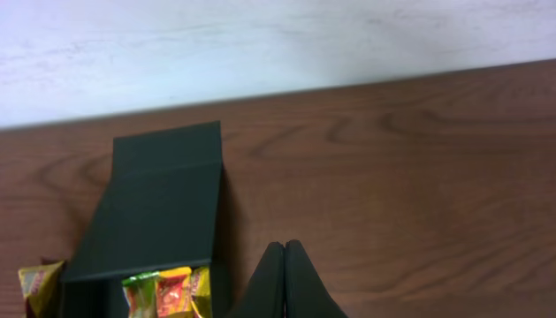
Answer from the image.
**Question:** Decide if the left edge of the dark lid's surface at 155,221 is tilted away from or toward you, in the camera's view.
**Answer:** Away.

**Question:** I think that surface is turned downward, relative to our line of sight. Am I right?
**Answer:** No.

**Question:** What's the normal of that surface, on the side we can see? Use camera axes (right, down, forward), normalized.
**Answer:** [-0.15, -0.71, -0.68]

